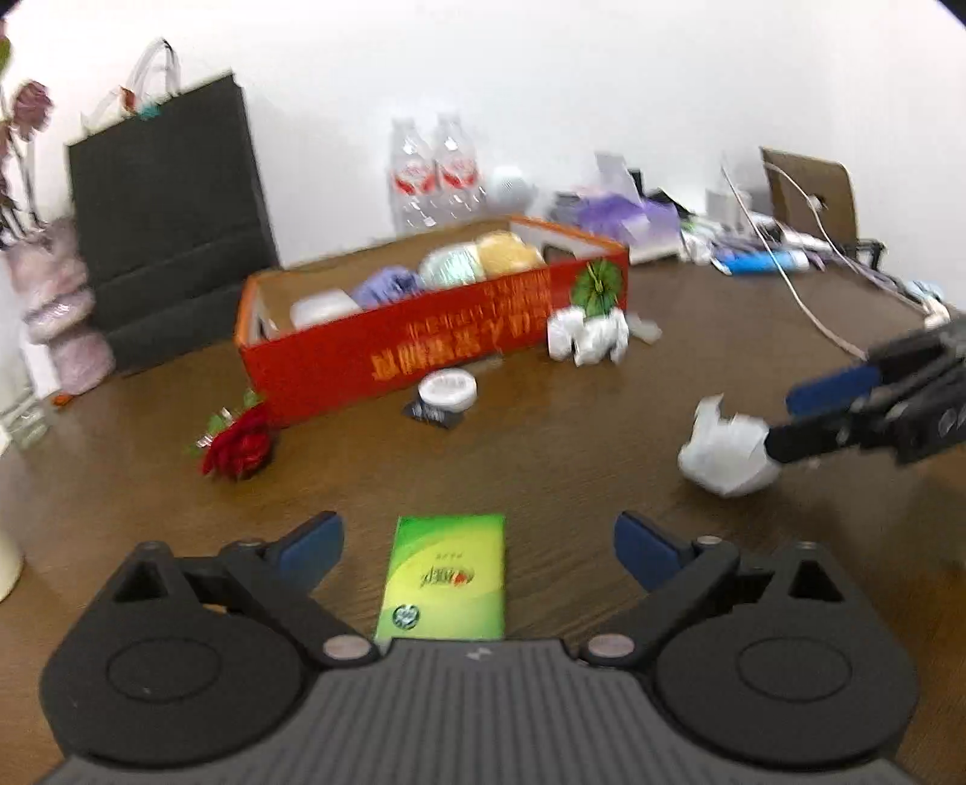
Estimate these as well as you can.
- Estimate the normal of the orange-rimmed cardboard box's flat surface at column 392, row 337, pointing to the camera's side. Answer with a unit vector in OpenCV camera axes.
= [0.43, 0.49, -0.76]
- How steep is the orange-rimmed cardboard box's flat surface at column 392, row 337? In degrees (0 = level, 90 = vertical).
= 87°
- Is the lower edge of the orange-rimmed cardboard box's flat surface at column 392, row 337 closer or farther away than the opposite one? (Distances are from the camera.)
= Farther away
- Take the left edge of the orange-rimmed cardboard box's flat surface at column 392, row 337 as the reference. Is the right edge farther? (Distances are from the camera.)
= Yes
